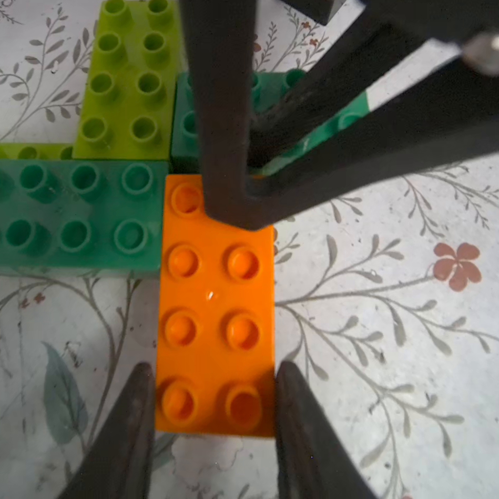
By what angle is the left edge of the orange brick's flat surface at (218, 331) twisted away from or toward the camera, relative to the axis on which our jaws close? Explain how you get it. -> Normal (right, down, forward): x=0.04, y=-0.03, z=-1.00
Line between the fingertips: x=1.00, y=-0.01, z=0.08
Result: Away from the camera by 2 degrees
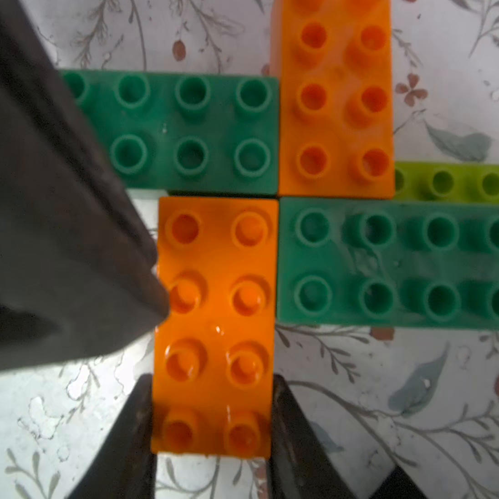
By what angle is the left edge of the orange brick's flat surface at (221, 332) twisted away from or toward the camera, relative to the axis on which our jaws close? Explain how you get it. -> Normal (right, down, forward): x=0.13, y=0.04, z=-0.99
Line between the fingertips: x=0.99, y=0.00, z=0.12
Result: 0 degrees
